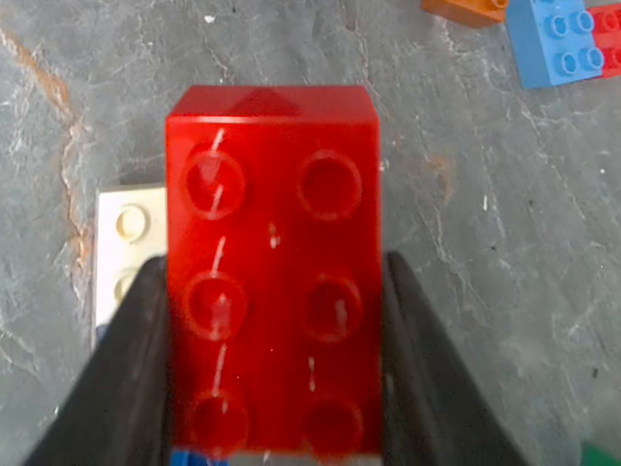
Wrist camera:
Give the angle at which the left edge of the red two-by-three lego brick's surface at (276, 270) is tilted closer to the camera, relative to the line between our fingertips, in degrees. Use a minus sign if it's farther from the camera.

-2

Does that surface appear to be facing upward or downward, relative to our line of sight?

Downward.

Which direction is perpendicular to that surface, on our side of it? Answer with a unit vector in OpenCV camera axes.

(0.02, 0.33, -0.94)

